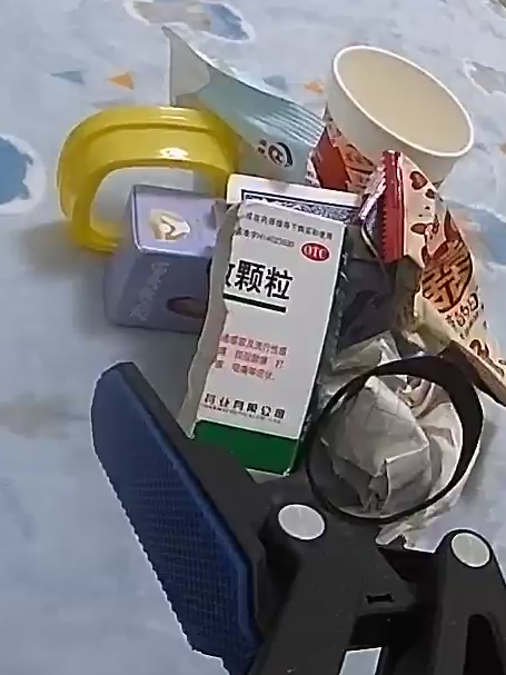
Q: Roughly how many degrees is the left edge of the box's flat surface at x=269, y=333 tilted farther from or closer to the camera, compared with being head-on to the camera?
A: closer by 18°
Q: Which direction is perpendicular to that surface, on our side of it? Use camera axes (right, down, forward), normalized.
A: [0.29, 0.03, -0.96]
